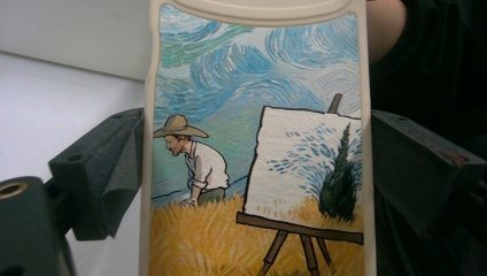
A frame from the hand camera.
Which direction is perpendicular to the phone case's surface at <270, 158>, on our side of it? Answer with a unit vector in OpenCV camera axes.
x=0.09, y=-0.04, z=-0.99
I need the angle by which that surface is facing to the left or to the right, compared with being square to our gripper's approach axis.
to the right by 6°
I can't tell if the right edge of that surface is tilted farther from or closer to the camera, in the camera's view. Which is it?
farther from the camera
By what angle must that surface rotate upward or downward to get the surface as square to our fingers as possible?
turn it downward by 20°
